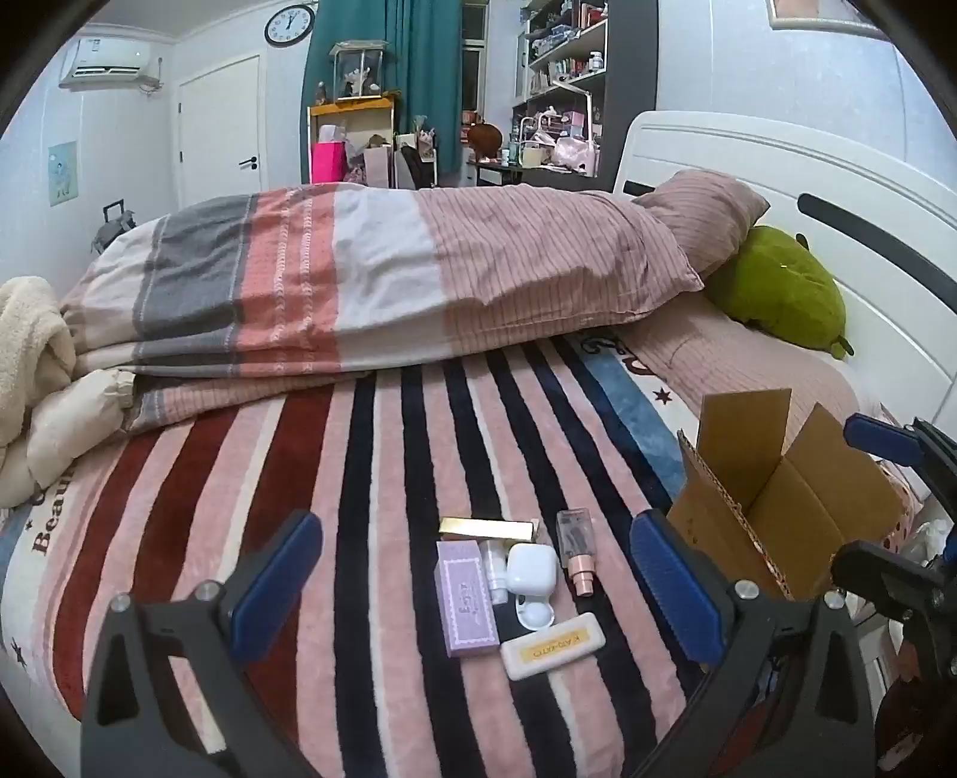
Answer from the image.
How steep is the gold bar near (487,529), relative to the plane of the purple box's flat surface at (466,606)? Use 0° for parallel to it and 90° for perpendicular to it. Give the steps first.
Ends: right (536,532); left (439,524)
Axis, left to right (right, down, forward): (0.97, -0.01, -0.25)
Other normal: (0.10, -0.82, -0.56)
Result: 14°
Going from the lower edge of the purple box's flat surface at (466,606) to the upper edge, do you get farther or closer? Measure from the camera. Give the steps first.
Normal (right, down, forward): (0.10, -0.82, -0.56)
Result: Farther
